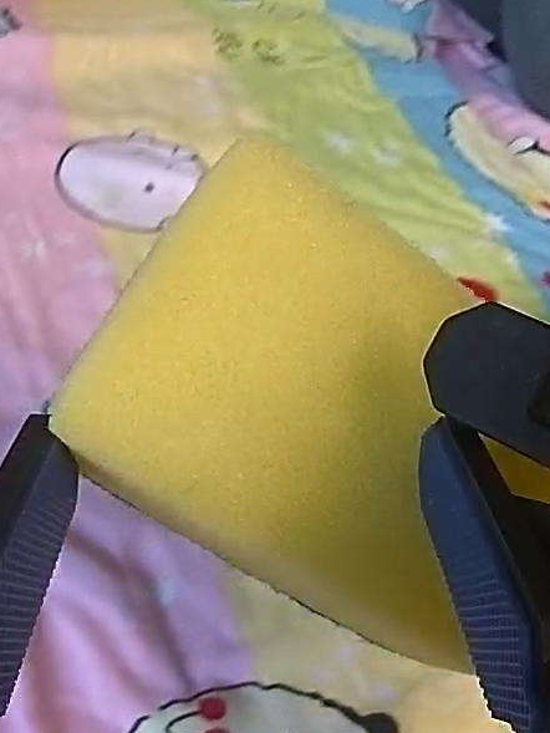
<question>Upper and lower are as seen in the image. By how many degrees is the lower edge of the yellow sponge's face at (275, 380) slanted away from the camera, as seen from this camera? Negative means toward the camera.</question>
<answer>-6</answer>
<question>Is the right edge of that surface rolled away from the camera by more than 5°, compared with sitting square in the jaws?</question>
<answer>yes</answer>
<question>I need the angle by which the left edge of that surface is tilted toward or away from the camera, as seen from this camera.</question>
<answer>21° toward</answer>
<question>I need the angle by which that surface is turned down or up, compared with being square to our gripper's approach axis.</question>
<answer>32° up</answer>
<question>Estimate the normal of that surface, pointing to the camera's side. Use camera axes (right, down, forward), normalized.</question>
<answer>x=0.35, y=-0.12, z=-0.93</answer>
